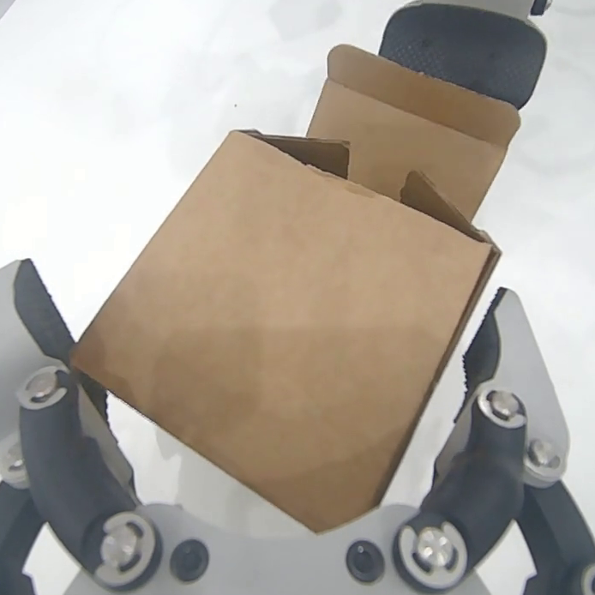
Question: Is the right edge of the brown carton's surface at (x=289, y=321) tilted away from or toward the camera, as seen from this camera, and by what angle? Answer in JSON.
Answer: {"direction": "toward", "degrees": 1}

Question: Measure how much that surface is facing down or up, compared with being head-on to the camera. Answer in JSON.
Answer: {"direction": "up", "degrees": 10}

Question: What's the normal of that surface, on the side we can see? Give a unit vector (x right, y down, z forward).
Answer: (0.00, -0.24, -0.97)

